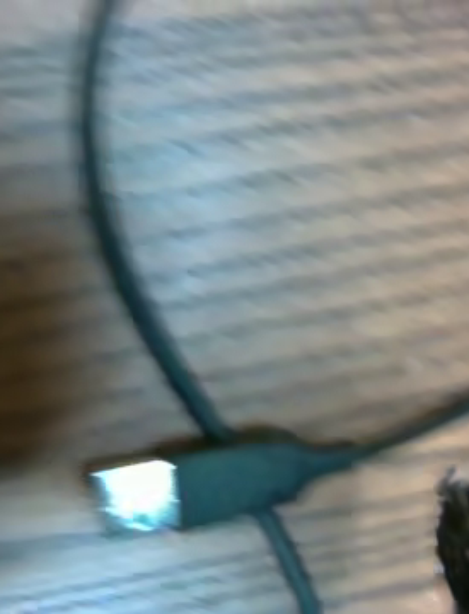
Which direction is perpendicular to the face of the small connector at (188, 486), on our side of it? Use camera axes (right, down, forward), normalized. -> [0.29, 0.09, -0.95]
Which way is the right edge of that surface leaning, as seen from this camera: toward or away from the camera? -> away
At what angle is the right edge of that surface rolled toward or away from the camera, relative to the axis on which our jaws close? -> 12 degrees away
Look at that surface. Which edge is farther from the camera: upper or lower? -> lower
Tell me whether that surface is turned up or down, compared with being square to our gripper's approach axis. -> up
